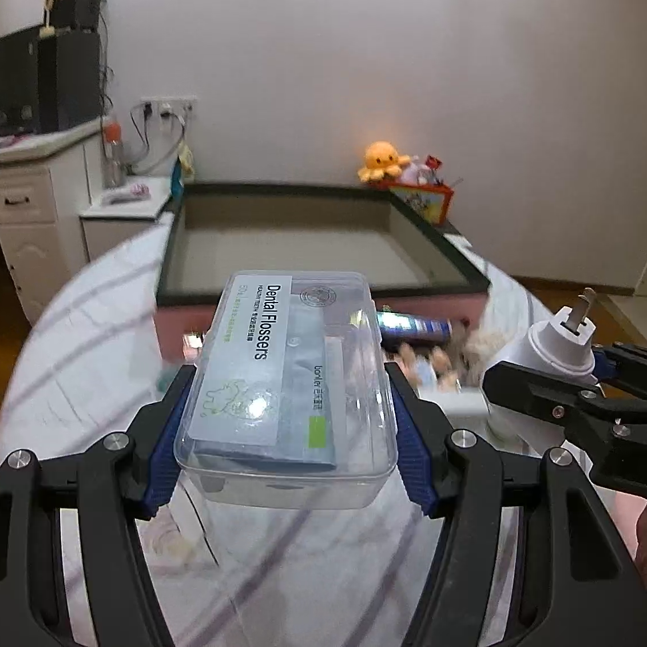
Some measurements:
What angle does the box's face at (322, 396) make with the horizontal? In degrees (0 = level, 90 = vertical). 7 degrees
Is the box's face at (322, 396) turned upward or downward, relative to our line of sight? Upward
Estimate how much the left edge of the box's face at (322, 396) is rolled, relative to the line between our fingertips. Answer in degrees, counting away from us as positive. -4
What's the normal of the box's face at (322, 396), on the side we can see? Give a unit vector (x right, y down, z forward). [0.16, -0.68, -0.72]
